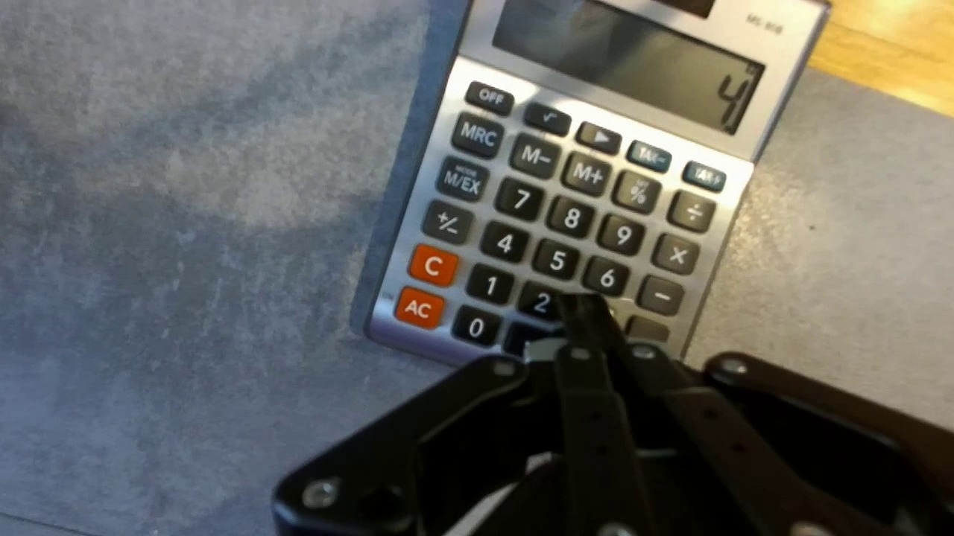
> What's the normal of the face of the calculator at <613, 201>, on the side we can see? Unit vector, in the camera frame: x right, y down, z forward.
x=0.06, y=0.09, z=-0.99
